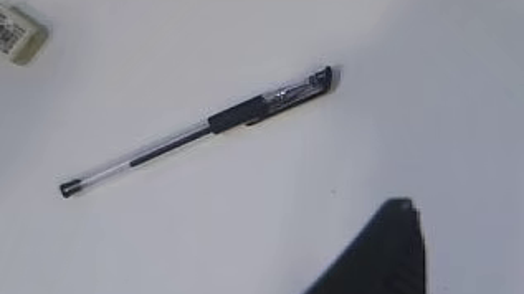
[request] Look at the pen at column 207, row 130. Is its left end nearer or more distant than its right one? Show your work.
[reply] Ends: left column 60, row 190; right column 336, row 77
Axis, right to left (right, down, forward): [-0.86, 0.36, 0.36]
Result: More distant.
